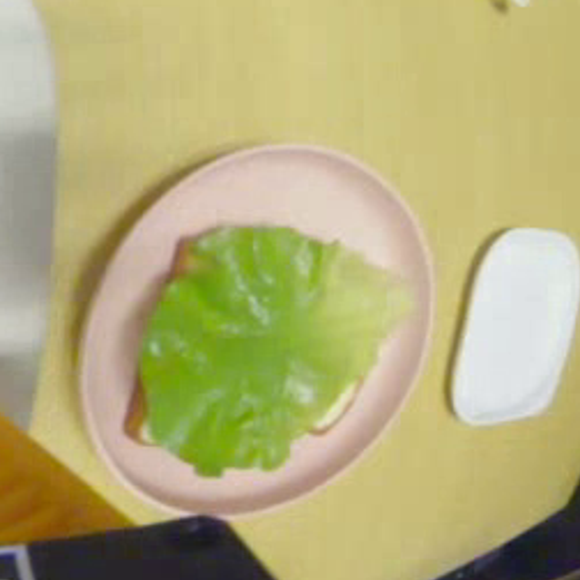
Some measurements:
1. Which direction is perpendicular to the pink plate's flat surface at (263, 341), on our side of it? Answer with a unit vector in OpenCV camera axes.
x=0.62, y=-0.02, z=-0.79
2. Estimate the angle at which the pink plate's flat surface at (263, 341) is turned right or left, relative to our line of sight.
36 degrees right.
